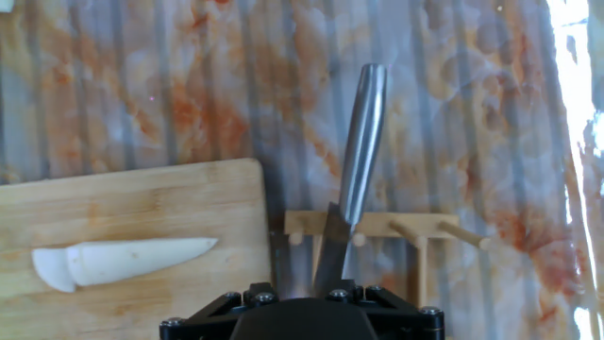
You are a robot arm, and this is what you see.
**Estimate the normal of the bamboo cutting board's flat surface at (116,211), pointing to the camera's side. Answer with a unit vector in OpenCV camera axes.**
x=-0.01, y=-0.04, z=-1.00

